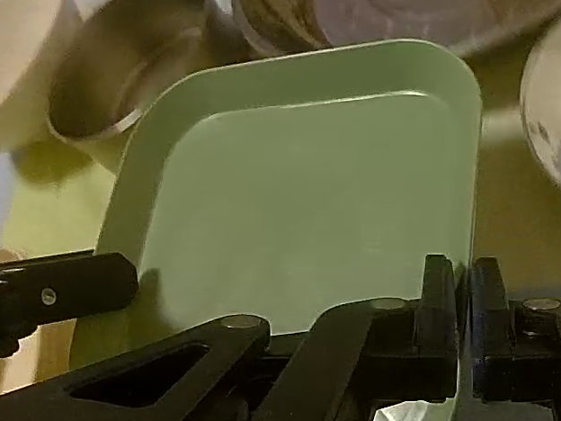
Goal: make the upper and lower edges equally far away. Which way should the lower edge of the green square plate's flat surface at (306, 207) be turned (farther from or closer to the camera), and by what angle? turn it farther from the camera by 24°
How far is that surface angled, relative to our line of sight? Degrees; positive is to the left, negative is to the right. 31
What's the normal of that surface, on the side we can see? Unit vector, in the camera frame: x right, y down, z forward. [-0.51, -0.36, -0.78]
